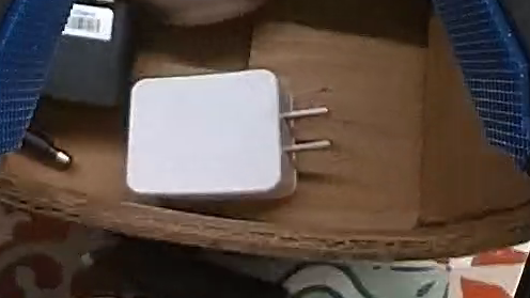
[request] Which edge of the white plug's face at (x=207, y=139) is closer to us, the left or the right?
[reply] Right.
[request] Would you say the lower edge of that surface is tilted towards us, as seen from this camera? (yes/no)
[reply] Yes.
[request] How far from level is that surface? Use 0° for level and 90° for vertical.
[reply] 5°.
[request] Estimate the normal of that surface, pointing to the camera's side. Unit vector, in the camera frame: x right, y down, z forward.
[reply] (-0.15, -0.15, -0.98)
